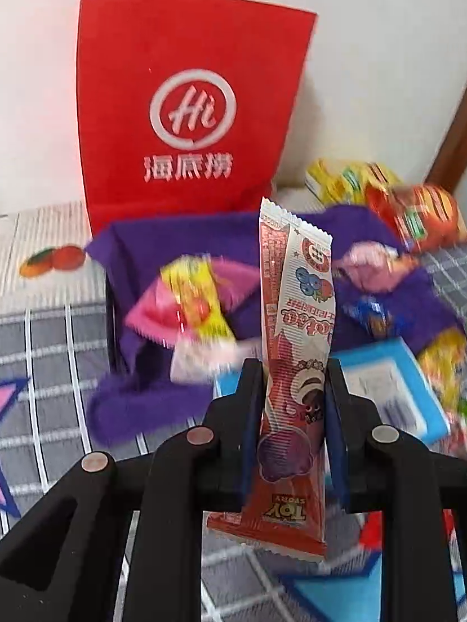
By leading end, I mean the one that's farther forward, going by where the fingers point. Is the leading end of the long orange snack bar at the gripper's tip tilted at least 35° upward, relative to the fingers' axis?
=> yes
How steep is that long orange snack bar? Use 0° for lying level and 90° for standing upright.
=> 26°
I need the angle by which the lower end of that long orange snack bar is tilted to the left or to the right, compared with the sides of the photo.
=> left by 2°
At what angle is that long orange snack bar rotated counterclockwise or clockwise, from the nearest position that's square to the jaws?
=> CW by 2°
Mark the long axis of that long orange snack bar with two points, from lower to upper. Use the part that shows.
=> 288,559 and 298,200
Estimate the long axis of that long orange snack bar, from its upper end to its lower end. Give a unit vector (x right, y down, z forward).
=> x=-0.08, y=0.96, z=-0.25
